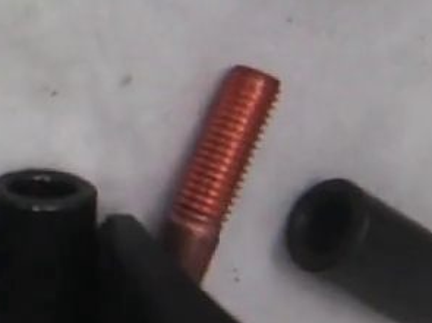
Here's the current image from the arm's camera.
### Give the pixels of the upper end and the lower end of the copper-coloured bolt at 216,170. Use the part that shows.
252,69 and 179,273

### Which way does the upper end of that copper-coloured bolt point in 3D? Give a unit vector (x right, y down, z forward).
[0.34, -0.94, 0.00]

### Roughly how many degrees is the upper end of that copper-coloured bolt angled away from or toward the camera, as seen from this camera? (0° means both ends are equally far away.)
1 degree toward

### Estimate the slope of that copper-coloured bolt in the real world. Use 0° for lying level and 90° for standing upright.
10 degrees

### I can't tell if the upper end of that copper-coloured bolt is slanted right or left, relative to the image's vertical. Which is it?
right

